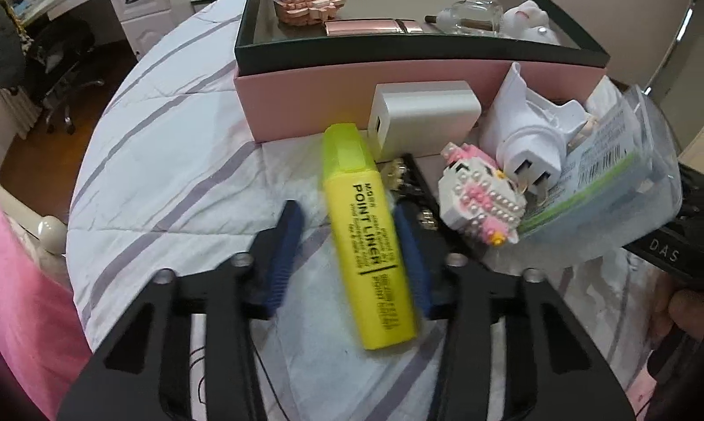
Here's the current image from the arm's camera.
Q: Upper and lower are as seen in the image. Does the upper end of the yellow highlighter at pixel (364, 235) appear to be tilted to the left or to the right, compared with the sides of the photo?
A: to the left
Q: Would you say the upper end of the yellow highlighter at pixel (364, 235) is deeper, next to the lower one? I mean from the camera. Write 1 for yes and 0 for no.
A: 1
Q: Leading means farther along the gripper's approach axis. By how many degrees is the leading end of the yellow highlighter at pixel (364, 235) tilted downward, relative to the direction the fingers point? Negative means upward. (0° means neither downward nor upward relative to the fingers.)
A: -41
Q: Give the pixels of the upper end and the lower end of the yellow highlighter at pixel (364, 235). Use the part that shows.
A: (338, 123) and (390, 345)
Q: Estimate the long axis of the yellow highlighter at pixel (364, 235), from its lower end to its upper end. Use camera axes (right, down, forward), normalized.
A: (-0.20, -0.93, 0.31)
